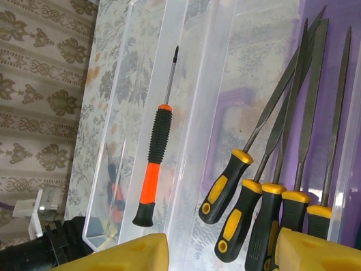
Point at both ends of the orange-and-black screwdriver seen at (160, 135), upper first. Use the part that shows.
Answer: (177, 45) and (142, 226)
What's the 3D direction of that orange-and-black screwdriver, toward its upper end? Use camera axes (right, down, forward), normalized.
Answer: (0.18, -0.98, 0.12)
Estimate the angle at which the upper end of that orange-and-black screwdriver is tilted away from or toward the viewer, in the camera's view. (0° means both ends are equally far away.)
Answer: Away from the viewer by 7°
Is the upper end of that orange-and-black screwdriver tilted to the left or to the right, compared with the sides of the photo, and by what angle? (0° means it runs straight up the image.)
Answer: To the right by 11°
